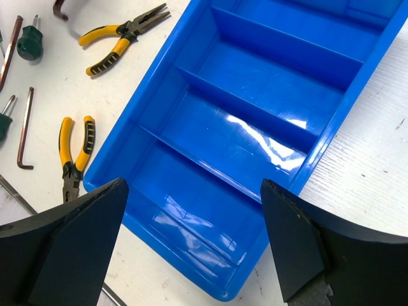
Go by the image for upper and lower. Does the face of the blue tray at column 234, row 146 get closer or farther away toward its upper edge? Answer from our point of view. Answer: Farther away.
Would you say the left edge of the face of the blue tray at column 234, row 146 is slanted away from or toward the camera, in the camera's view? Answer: Away.
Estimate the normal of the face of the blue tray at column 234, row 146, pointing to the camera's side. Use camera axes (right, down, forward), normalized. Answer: x=-0.28, y=-0.17, z=-0.95
